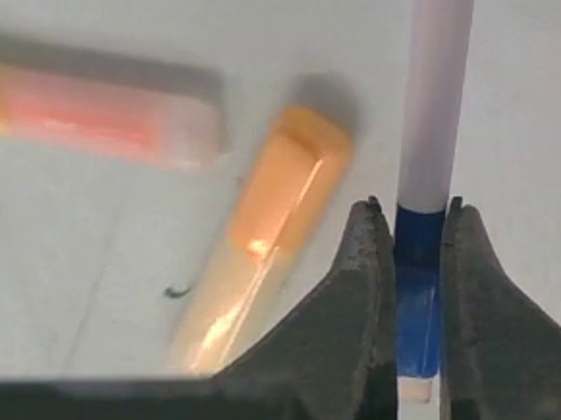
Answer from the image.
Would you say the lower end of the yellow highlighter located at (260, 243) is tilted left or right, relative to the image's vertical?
Left
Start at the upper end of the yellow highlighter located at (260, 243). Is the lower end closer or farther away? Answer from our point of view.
Farther away
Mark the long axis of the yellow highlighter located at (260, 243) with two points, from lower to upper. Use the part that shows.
(196, 379) and (320, 116)
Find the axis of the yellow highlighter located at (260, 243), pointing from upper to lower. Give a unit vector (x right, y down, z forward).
[-0.33, 0.71, 0.63]
